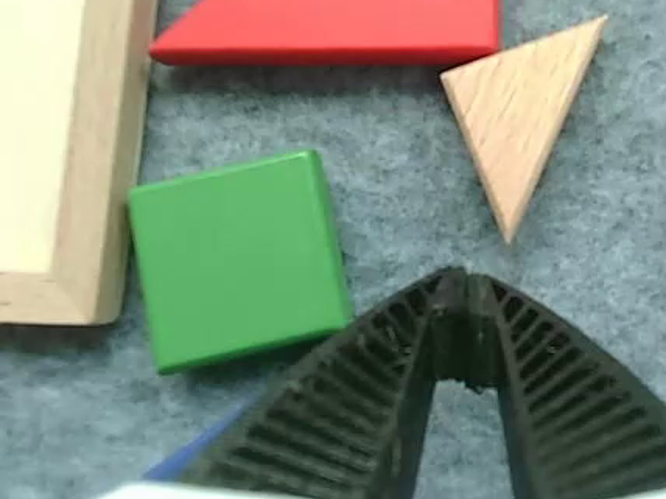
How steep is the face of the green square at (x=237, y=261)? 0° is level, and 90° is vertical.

1 deg

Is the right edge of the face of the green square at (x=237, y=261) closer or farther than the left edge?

Closer

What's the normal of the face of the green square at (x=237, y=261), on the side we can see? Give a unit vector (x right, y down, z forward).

(-0.25, -0.04, -0.97)

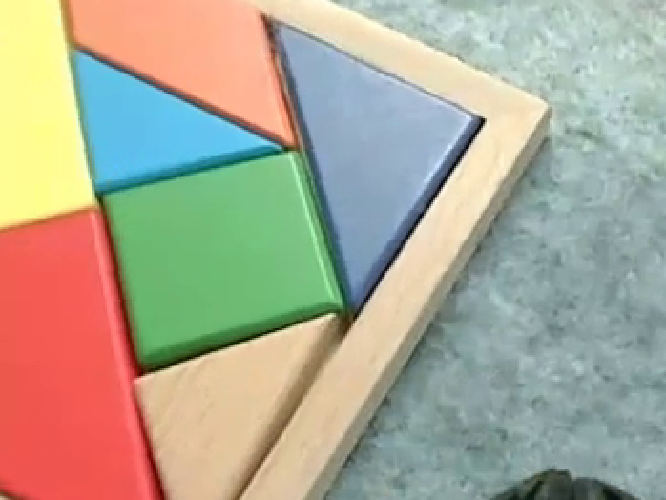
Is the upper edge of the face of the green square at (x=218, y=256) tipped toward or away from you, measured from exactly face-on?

Away

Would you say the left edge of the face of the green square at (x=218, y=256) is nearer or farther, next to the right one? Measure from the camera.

Farther

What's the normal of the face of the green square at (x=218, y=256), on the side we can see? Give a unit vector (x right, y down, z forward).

(-0.17, -0.43, -0.89)

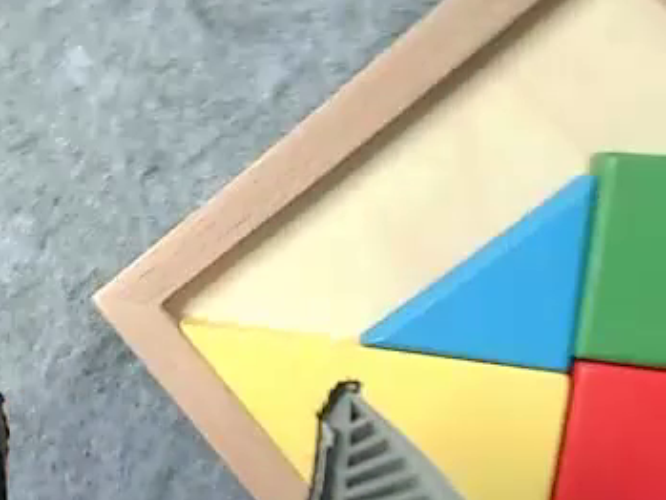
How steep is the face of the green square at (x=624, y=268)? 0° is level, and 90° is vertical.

0 deg

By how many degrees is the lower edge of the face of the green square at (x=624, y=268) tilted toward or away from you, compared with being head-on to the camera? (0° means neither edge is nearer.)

6 deg away

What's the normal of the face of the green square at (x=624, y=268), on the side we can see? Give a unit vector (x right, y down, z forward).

(0.06, 0.08, -1.00)

